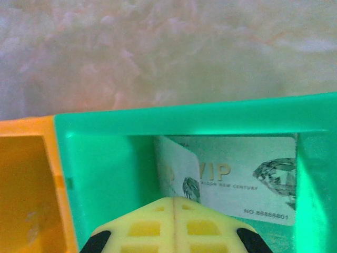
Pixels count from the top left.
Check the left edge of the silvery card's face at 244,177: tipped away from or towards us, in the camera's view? away
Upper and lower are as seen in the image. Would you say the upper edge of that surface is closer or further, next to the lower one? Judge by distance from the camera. closer
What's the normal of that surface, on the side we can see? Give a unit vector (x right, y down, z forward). [-0.44, 0.22, -0.87]
